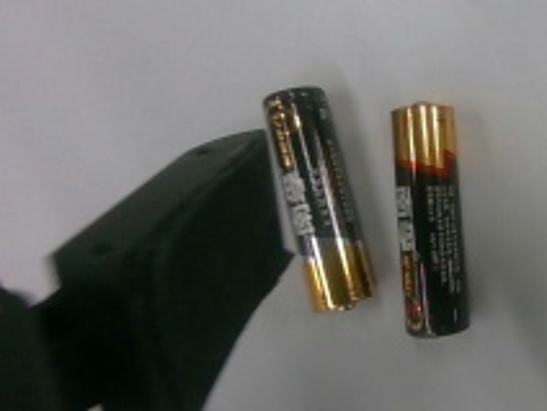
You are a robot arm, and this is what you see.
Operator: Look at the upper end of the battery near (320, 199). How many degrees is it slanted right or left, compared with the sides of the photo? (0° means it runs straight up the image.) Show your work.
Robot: Ends: upper (292, 89); lower (348, 309)
Result: 14° left
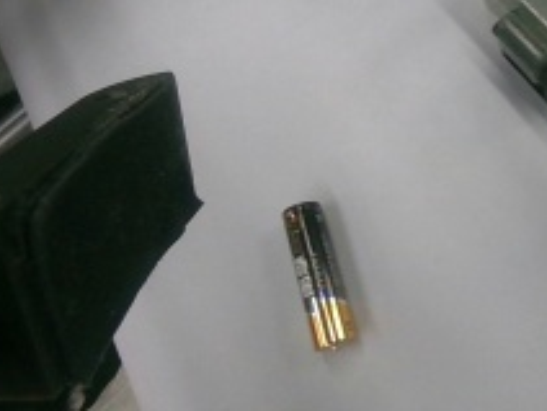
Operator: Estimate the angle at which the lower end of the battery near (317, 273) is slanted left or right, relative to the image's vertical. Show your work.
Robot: Ends: lower (337, 347); upper (299, 204)
Result: 15° right
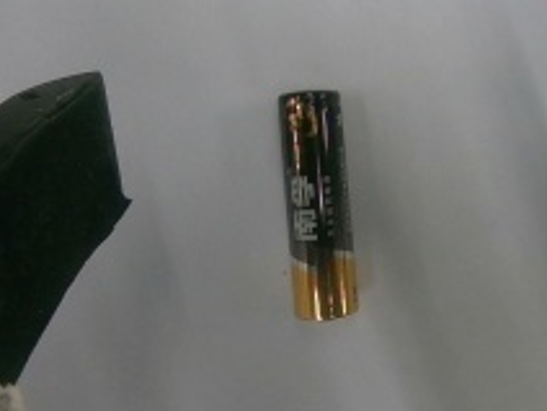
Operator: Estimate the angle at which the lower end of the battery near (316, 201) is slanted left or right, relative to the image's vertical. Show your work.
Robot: Ends: lower (326, 319); upper (306, 91)
Result: 5° right
